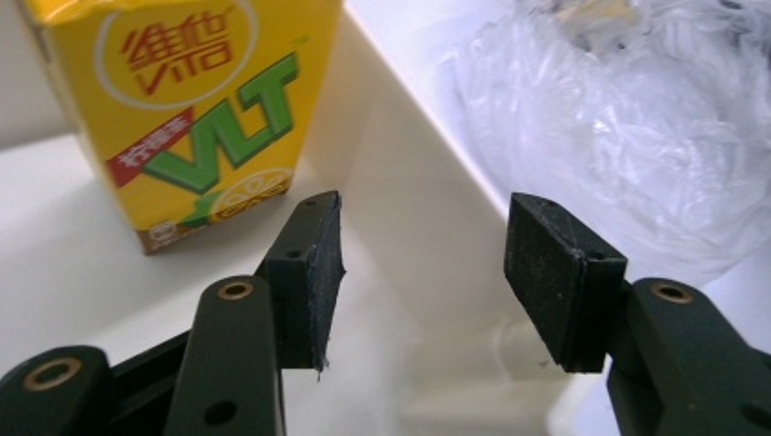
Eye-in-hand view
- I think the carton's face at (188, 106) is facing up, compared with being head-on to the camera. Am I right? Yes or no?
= No.
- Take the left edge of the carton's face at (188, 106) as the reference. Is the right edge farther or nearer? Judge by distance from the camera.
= Farther.
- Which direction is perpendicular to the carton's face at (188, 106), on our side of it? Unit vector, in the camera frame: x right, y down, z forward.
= [0.59, 0.78, -0.21]
